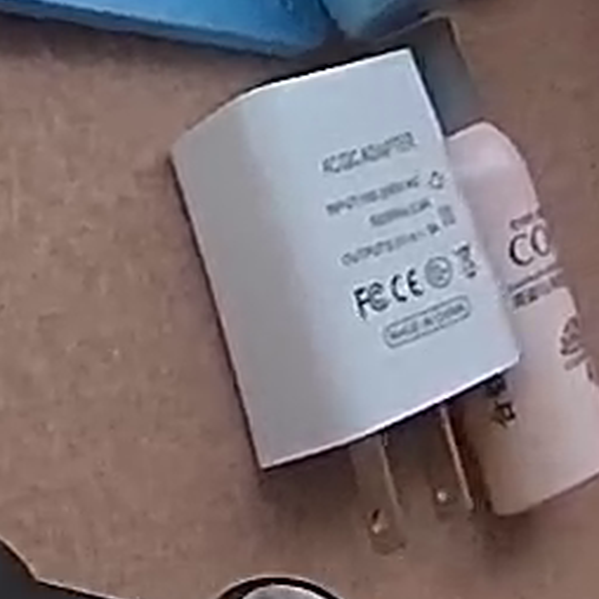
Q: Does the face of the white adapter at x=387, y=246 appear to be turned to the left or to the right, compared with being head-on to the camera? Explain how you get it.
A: Normal (right, down, forward): (0.58, -0.26, -0.78)
Result: right
